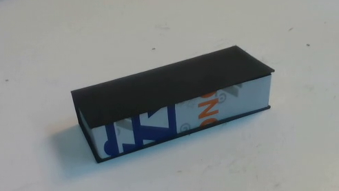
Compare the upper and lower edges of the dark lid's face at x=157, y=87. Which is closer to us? Lower
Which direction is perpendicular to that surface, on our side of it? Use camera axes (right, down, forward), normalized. x=-0.09, y=-0.84, z=-0.53
